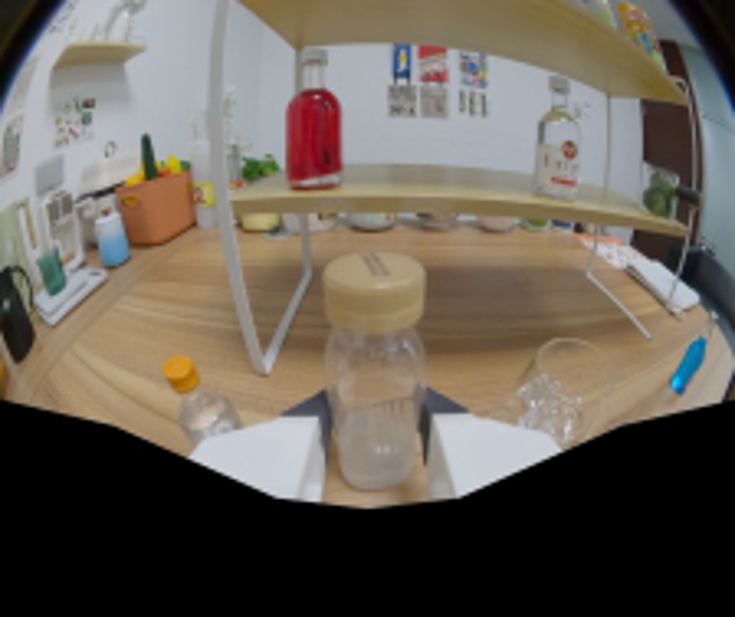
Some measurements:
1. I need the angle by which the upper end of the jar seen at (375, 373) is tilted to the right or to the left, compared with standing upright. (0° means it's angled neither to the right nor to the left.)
left by 1°
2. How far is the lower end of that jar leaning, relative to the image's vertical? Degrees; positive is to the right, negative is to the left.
0
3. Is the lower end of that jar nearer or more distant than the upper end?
more distant
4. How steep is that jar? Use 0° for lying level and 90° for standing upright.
79°
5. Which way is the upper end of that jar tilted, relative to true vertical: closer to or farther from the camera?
farther
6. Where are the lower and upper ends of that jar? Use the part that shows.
(374, 487) and (375, 254)
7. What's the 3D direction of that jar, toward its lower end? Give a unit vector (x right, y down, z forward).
[0.01, 0.92, 0.40]
